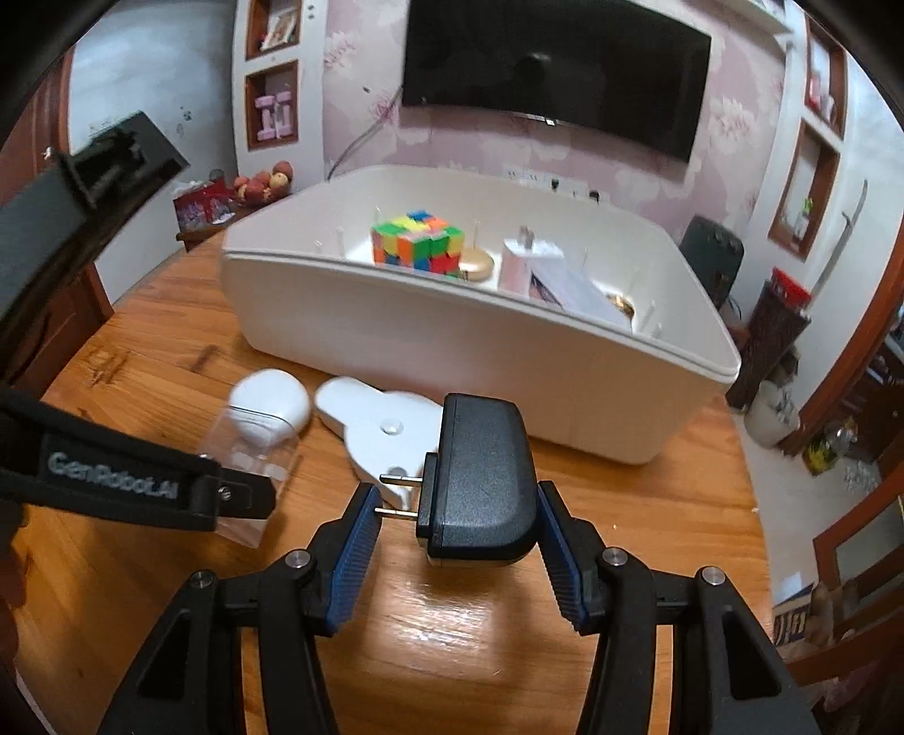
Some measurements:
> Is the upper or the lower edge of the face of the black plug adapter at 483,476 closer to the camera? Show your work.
Normal (right, down, forward): [0.07, -0.77, -0.64]
Result: lower
